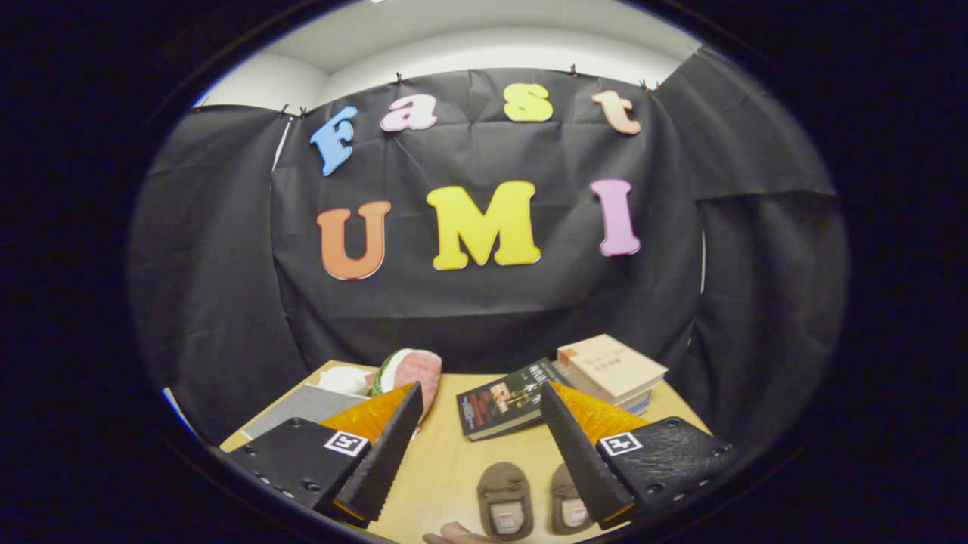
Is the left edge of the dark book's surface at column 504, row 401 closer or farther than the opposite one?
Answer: Farther
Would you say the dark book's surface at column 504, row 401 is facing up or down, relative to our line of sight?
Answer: Up
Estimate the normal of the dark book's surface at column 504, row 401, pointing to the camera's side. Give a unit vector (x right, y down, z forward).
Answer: x=-0.39, y=-0.88, z=-0.25
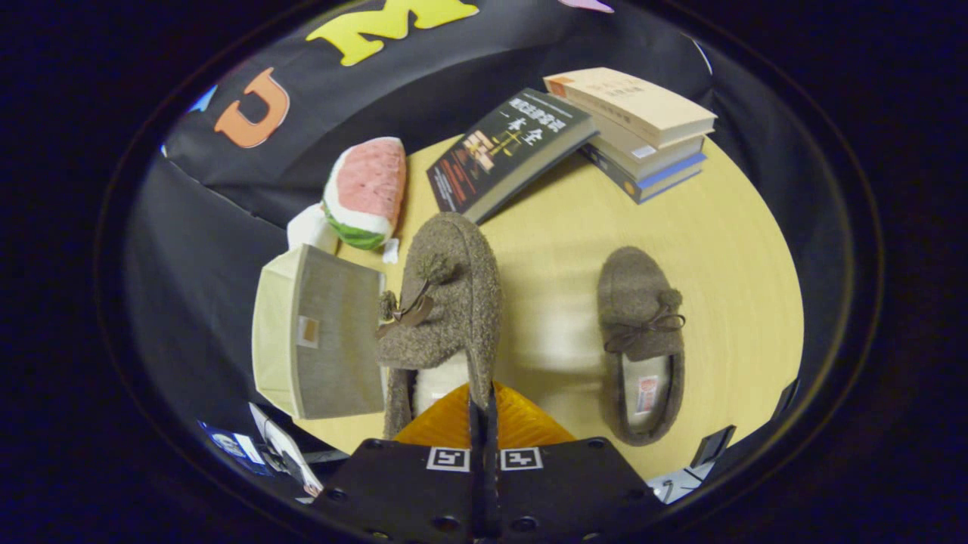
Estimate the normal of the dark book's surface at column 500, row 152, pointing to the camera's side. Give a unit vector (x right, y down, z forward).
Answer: x=-0.61, y=-0.12, z=-0.78
